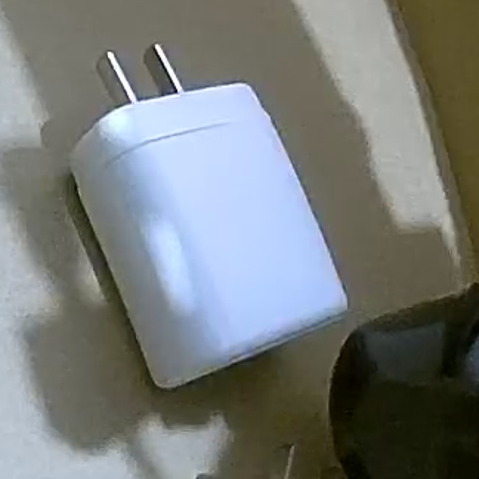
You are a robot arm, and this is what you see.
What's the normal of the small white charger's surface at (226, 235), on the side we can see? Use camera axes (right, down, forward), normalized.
x=0.53, y=-0.31, z=-0.79

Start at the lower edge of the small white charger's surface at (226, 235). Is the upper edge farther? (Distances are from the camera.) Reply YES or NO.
YES

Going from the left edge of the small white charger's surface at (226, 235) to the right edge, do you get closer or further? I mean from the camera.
further

